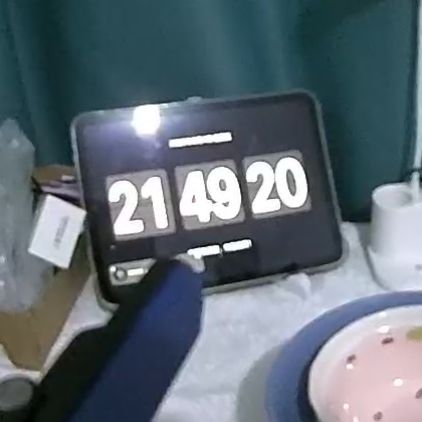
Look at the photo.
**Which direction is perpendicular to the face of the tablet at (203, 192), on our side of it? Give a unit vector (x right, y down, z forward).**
(0.12, -0.06, -0.99)

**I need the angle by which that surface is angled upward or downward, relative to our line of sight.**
5° up

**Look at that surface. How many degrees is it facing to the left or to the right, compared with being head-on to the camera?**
6° right

